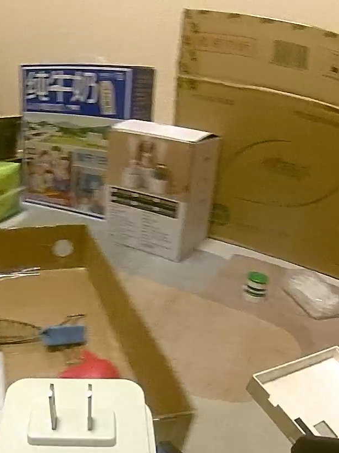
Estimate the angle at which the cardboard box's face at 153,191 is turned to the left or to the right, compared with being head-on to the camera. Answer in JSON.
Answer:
{"direction": "left", "degrees": 25}
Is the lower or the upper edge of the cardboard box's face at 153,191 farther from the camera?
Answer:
lower
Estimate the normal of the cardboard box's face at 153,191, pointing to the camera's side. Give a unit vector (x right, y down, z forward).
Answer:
(-0.38, 0.27, -0.88)
